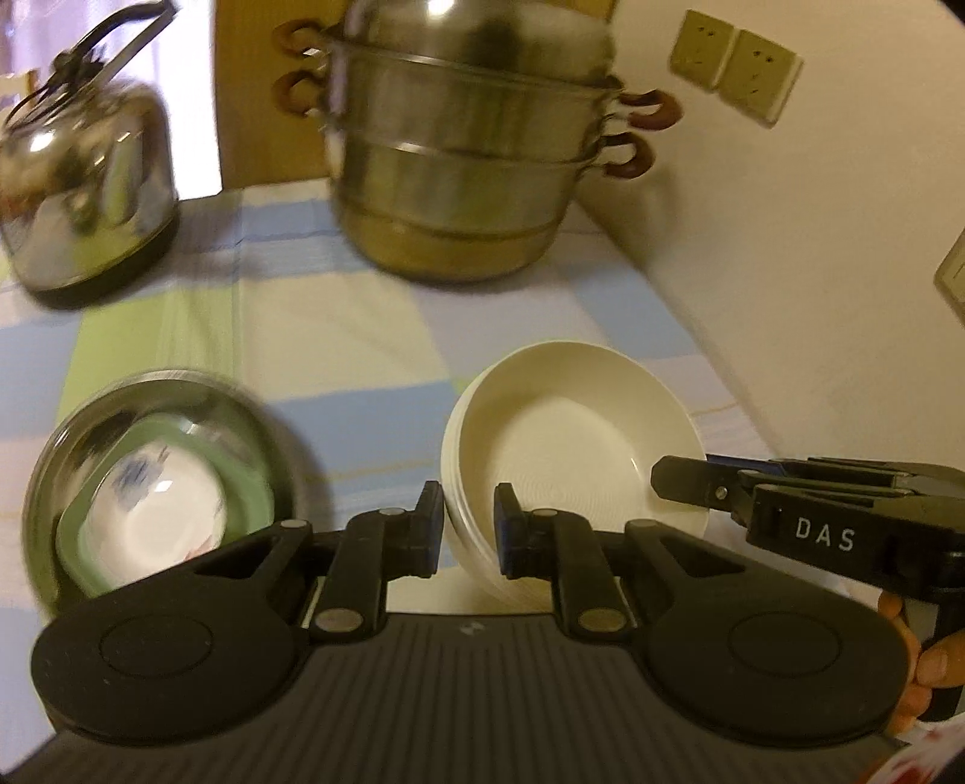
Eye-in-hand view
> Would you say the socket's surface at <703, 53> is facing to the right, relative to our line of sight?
No.
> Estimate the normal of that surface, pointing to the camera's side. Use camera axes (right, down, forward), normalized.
[-0.92, 0.18, -0.35]
